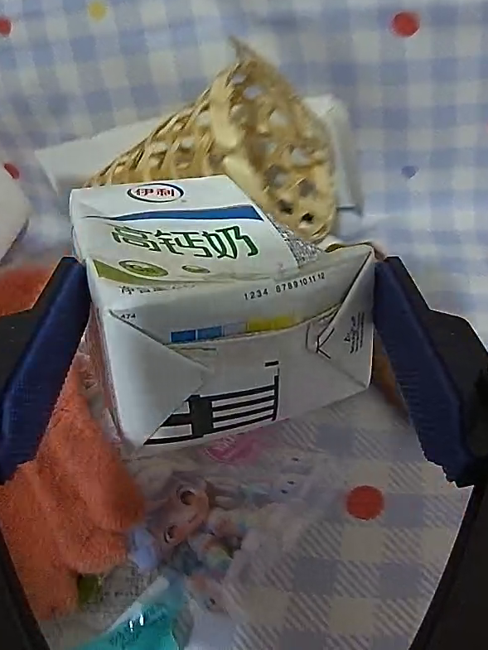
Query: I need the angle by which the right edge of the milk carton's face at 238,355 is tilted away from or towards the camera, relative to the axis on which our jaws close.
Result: 15 degrees away
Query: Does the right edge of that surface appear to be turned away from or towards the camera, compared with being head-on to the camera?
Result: Away
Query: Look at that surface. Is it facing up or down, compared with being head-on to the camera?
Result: Down
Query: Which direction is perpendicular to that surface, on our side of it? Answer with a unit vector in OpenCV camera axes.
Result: x=0.29, y=0.49, z=-0.82
